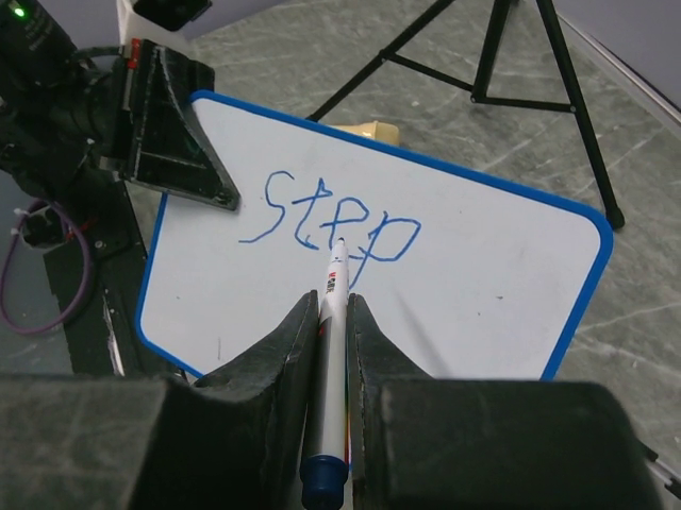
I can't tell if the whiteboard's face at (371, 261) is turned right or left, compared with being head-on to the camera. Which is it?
left
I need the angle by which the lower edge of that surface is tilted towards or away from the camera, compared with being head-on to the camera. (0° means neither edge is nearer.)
away by 3 deg
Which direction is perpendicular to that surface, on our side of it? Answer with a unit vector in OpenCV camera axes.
(-0.40, 0.04, -0.91)
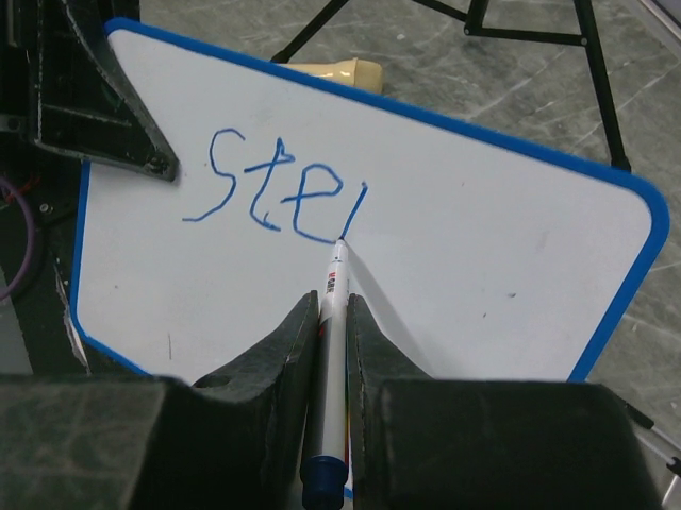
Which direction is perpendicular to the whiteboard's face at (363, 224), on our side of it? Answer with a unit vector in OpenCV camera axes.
(-0.37, 0.18, -0.91)
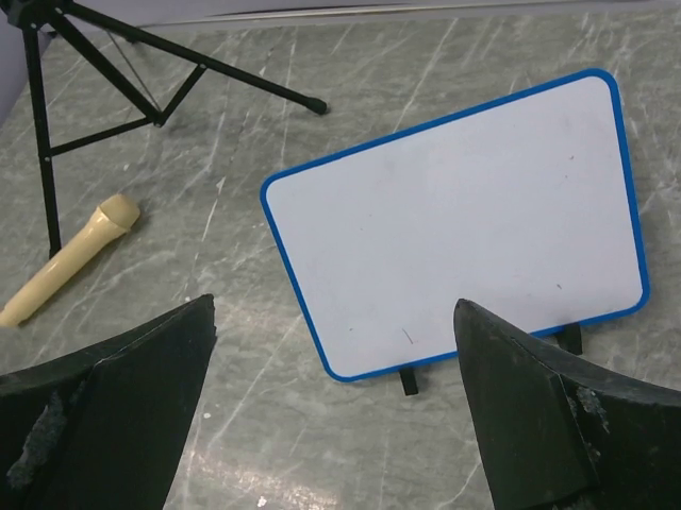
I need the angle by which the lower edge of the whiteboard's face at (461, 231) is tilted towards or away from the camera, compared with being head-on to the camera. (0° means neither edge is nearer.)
away by 14 deg
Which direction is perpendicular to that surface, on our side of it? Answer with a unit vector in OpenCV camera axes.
(-0.10, 0.29, -0.95)
